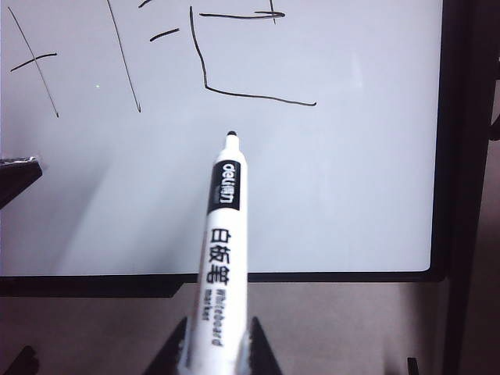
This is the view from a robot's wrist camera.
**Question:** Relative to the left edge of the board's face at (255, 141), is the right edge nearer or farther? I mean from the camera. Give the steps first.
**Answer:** Normal (right, down, forward): x=-0.18, y=0.55, z=-0.82
Result: Nearer.

